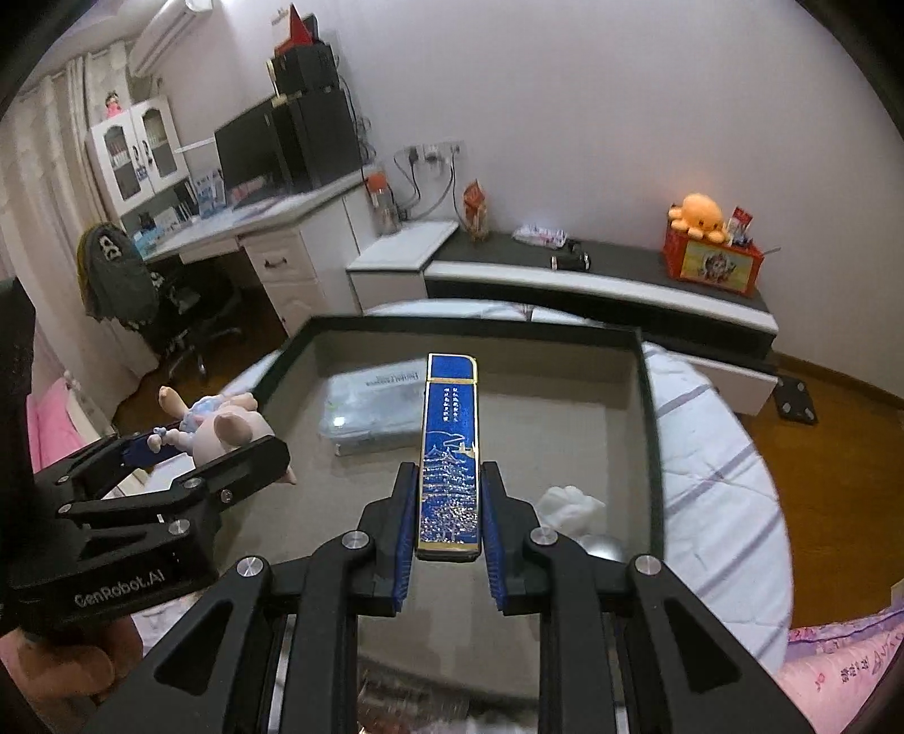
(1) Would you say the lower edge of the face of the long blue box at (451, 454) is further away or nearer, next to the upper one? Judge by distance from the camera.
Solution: Nearer.
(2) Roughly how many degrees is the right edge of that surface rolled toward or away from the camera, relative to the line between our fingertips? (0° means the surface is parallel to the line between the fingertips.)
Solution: Away by 1 degree.
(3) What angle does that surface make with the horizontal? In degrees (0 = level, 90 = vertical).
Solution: 10 degrees.
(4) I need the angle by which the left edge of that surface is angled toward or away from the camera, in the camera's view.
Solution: Toward by 2 degrees.
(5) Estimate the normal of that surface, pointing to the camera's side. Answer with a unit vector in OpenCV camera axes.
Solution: (0.04, -0.71, -0.70)
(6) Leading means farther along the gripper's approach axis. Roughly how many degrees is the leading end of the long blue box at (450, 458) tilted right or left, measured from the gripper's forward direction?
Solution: 0 degrees.
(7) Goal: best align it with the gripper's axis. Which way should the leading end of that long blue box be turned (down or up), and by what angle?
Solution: Turn it down by 34 degrees.
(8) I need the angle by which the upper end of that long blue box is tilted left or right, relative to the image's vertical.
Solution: 0 degrees.
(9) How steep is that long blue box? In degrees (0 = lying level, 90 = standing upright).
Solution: 1 degree.
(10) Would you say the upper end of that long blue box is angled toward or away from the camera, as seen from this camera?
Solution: Away.
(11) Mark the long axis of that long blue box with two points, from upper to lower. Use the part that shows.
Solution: (450, 353) and (450, 562)
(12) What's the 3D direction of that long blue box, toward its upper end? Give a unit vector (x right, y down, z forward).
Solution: (-0.01, -0.71, 0.71)
